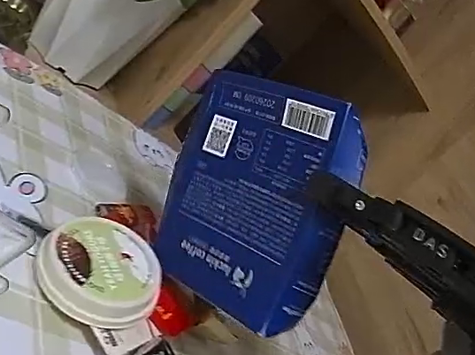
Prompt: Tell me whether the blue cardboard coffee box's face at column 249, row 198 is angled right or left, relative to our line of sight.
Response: left

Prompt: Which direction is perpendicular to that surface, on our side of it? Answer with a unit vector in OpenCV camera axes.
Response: (-0.43, -0.19, -0.88)

